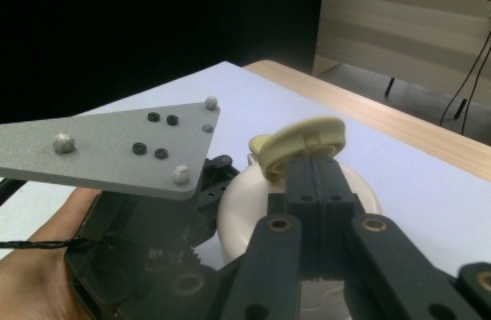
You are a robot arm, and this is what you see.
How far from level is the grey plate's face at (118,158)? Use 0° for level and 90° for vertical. 21 deg
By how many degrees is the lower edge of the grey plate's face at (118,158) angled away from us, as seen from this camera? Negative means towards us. -50
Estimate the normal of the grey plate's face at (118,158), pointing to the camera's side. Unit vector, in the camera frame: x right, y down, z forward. [0.26, -0.76, -0.60]
